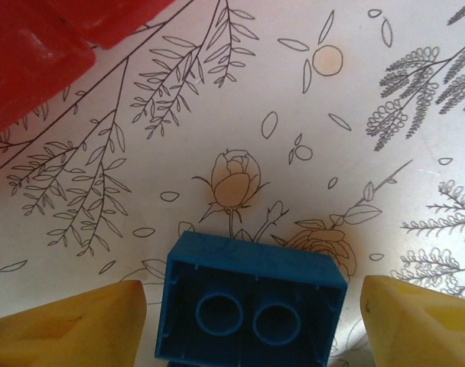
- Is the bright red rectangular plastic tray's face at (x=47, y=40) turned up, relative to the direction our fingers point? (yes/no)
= no
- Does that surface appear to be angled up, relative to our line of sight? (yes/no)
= no
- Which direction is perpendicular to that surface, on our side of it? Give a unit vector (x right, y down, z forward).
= x=0.41, y=0.80, z=-0.44
